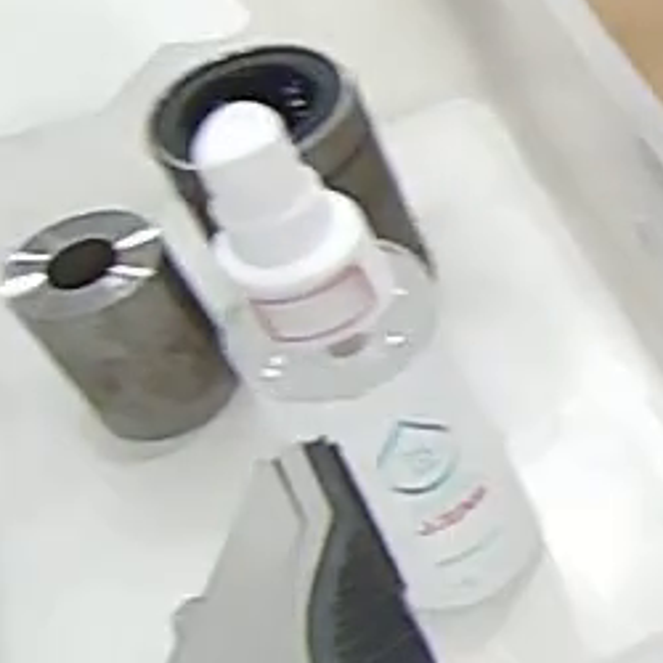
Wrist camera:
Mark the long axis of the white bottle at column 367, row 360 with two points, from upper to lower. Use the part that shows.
column 212, row 110 and column 511, row 588

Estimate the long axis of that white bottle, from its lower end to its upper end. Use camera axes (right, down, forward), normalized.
(-0.38, -0.68, -0.62)

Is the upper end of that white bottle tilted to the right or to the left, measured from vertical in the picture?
To the left

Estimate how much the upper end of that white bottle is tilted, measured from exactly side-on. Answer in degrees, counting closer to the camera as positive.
42

